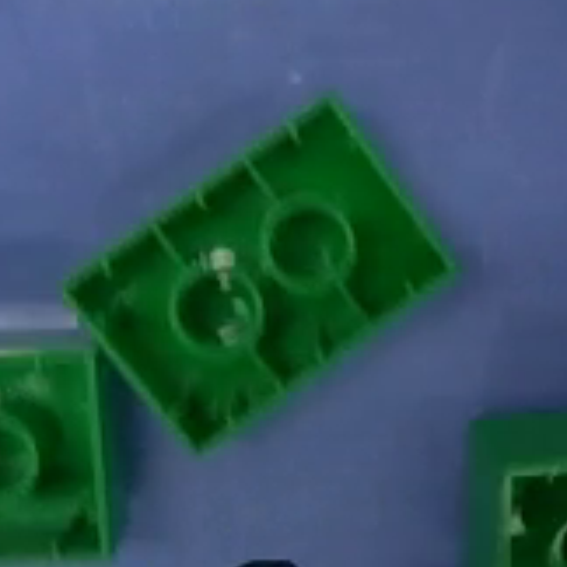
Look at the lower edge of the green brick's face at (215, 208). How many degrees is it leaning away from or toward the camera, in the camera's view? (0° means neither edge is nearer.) Away from the camera by 4°.
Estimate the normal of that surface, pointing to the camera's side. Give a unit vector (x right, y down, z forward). [0.02, 0.12, -0.99]
